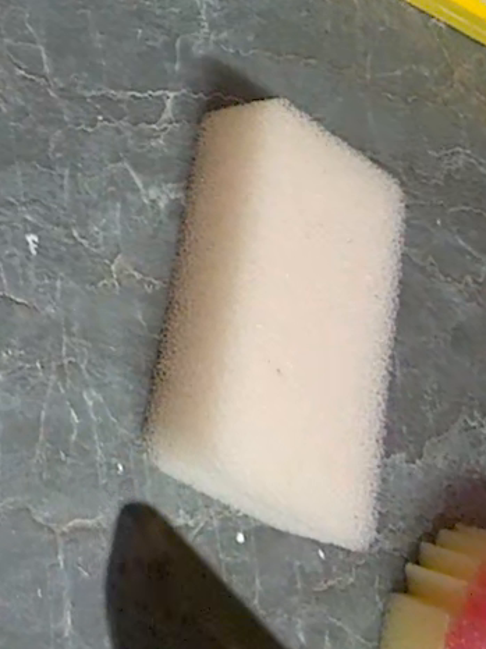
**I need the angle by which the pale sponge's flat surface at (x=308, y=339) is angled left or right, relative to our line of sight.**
right by 52°

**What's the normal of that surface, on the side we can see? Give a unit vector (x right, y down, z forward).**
x=0.76, y=0.00, z=-0.65

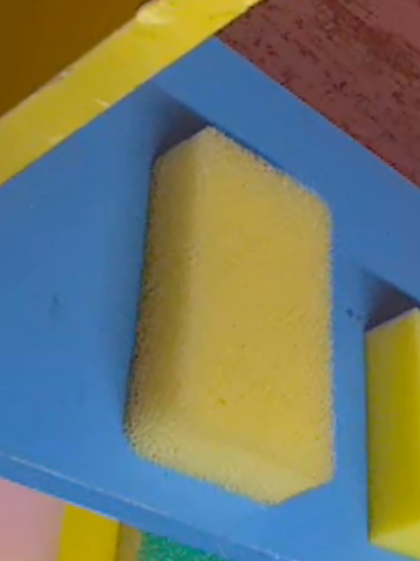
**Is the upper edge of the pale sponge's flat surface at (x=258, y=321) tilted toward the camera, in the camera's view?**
no

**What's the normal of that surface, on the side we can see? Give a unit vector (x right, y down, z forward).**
x=0.66, y=-0.37, z=-0.65

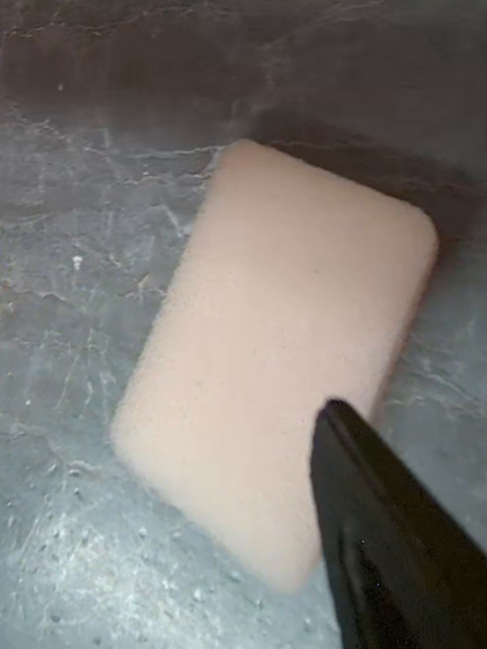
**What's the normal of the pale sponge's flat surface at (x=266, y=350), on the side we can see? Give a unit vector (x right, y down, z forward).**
x=-0.34, y=0.00, z=-0.94

